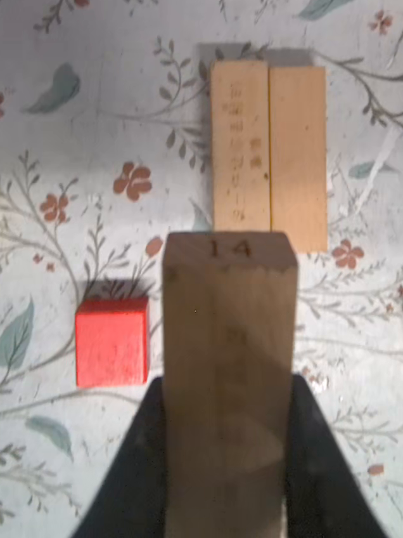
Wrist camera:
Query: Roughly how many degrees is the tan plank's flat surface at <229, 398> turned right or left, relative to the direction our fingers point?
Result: 1° left
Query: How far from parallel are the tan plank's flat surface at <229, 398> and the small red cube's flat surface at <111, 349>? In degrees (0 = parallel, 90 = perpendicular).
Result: 10°
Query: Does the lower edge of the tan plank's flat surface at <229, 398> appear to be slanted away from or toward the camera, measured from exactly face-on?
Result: Away from the camera
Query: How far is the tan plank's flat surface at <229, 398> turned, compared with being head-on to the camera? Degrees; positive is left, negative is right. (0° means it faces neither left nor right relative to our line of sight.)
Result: 0
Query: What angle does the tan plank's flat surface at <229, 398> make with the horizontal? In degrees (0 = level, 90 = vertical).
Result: 10°
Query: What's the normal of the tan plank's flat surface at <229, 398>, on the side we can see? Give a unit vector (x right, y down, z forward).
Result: [-0.05, 0.43, -0.90]
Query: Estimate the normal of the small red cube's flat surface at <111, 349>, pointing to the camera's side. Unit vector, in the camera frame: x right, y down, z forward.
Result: [0.02, 0.28, -0.96]
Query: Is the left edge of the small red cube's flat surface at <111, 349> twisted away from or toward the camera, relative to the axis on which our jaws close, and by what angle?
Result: 4° toward the camera
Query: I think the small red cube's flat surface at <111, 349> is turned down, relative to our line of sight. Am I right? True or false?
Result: True
